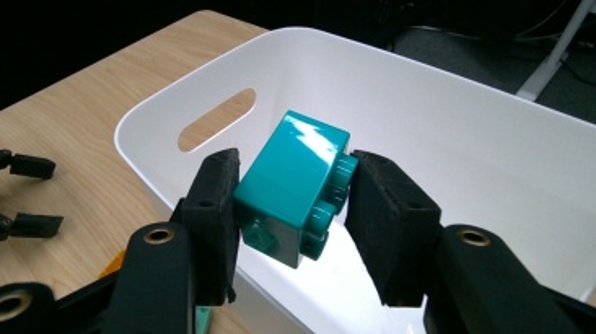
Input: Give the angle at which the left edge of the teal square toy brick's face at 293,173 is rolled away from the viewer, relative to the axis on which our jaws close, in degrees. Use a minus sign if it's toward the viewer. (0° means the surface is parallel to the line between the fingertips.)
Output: 5
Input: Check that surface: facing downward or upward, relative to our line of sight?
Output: Up.
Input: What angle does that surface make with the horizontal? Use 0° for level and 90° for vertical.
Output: 11 deg.
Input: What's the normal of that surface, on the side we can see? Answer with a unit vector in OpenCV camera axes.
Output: x=0.00, y=-0.53, z=-0.85
